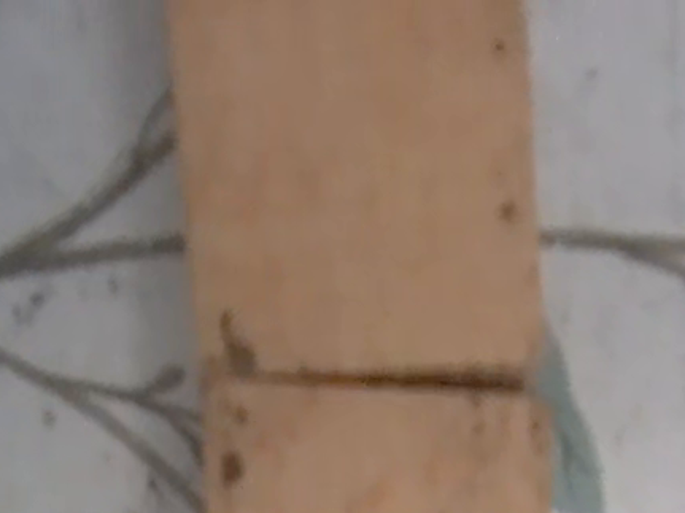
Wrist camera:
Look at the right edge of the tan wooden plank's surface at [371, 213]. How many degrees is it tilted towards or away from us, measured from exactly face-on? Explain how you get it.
Normal (right, down, forward): (0.09, -0.42, -0.90)
Result: 7 degrees away
